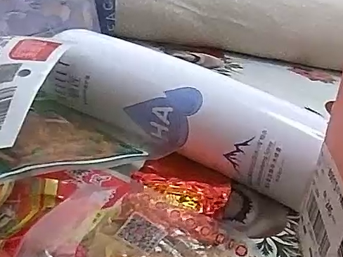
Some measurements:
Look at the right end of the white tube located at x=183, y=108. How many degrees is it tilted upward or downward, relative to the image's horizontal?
down by 23 deg

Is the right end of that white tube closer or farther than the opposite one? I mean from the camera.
closer

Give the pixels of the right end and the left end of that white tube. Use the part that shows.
x=316, y=170 and x=46, y=56

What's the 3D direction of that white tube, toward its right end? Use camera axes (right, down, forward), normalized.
x=0.84, y=0.37, z=-0.39

